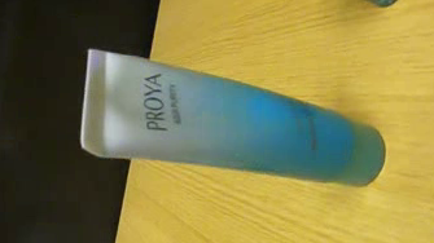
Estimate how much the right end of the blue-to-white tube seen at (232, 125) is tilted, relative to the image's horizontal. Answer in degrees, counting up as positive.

-11

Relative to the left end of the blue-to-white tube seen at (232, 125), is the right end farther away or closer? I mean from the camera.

farther away

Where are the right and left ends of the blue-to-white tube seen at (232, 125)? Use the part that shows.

(383, 161) and (79, 100)

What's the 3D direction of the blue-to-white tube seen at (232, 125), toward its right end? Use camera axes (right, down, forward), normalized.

[0.85, 0.18, 0.49]

